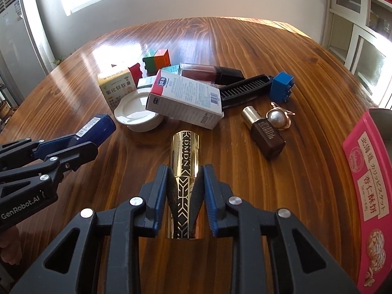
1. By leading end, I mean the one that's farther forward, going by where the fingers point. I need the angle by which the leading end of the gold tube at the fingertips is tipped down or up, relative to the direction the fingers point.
38° up
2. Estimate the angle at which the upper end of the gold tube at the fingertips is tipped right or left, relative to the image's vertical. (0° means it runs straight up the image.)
1° right
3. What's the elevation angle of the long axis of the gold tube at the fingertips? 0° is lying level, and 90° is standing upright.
5°
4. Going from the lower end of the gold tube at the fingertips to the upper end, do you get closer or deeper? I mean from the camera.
Deeper
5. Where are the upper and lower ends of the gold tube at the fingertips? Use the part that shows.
x=186, y=130 and x=183, y=238
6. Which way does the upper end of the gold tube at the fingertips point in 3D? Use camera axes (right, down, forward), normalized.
x=-0.02, y=-0.86, z=0.51
